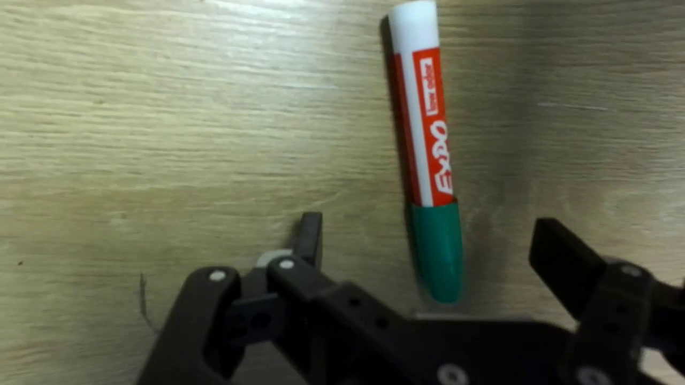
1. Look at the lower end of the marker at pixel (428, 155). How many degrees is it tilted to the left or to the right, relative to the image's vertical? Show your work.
Ends: lower (446, 302); upper (410, 1)
Result: 7 deg right
